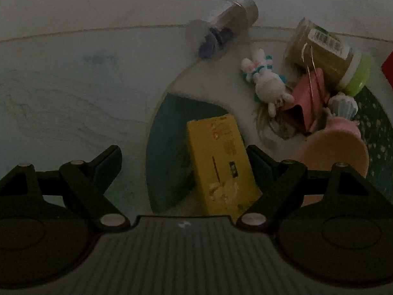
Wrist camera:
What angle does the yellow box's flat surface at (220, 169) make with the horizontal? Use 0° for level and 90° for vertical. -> 3 degrees
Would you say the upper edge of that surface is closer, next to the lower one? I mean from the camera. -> no
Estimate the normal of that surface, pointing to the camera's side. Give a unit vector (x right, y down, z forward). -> [0.03, -0.35, -0.94]
